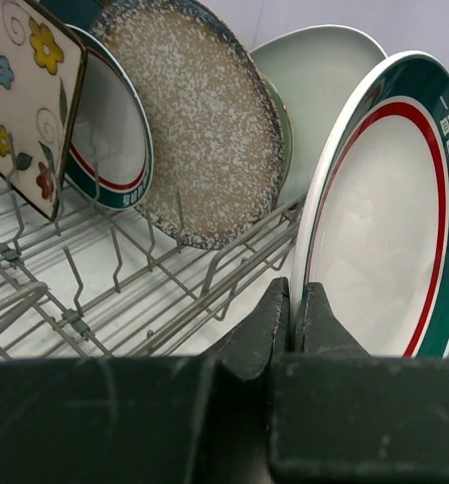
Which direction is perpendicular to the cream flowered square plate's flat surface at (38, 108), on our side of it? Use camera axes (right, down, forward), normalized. (-0.64, 0.29, -0.72)
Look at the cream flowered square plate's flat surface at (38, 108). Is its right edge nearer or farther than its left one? Nearer.
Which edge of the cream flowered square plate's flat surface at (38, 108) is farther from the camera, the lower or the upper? The lower edge.
